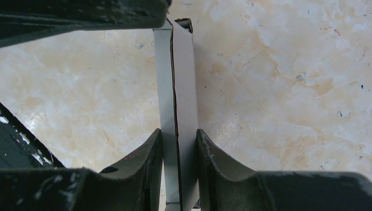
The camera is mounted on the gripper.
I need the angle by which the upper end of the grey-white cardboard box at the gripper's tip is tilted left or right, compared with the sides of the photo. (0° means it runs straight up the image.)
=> 3° left
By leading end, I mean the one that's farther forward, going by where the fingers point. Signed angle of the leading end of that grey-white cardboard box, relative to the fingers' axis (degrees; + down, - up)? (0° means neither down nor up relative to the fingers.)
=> -47
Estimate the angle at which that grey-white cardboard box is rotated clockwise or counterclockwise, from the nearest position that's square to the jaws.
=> 4° counterclockwise
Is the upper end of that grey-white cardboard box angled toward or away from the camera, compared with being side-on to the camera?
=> toward the camera
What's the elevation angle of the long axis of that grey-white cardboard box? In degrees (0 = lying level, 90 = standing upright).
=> 1°
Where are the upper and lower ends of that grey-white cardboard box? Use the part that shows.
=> (172, 18) and (183, 210)
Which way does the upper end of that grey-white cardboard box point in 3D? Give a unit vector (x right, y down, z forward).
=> (-0.05, -0.99, -0.11)
